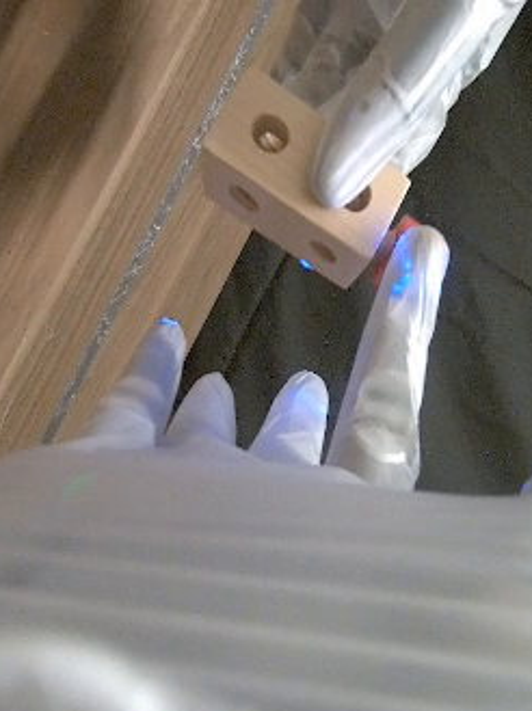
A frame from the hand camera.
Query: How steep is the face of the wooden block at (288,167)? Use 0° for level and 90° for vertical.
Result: 82°
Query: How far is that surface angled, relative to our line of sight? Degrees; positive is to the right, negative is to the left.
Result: 6
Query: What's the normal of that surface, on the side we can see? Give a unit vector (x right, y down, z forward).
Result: (0.05, -0.04, -1.00)
